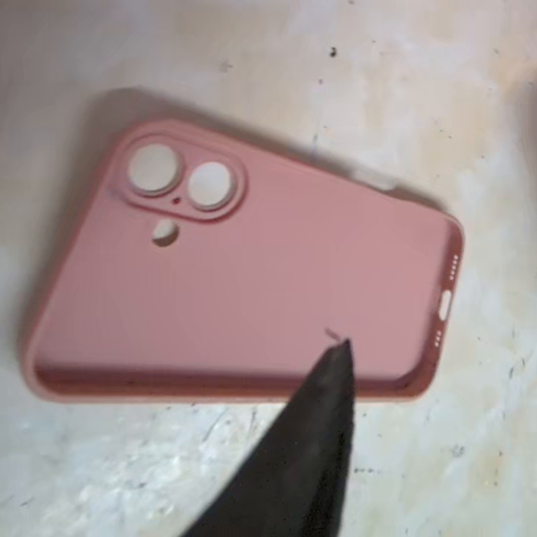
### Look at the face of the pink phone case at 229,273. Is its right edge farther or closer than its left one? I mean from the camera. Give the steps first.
Normal (right, down, forward): (0.41, 0.20, -0.89)
Result: farther

